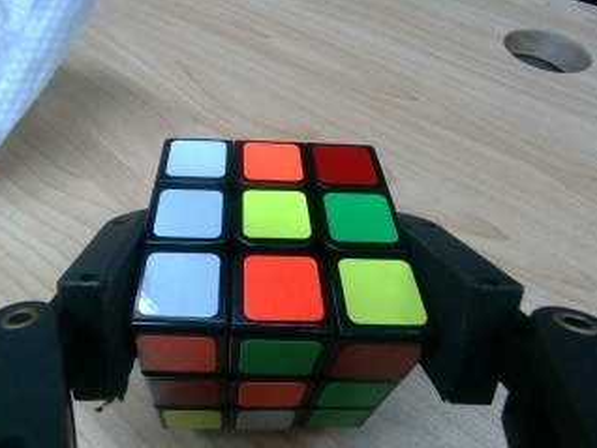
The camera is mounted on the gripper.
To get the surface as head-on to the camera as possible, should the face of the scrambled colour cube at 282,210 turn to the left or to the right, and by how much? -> turn it 11 degrees left
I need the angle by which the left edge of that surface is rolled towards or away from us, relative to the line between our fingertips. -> 2 degrees towards
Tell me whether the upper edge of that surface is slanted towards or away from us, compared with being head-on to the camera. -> away
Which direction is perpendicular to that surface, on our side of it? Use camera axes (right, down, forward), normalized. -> [0.17, -0.63, -0.76]
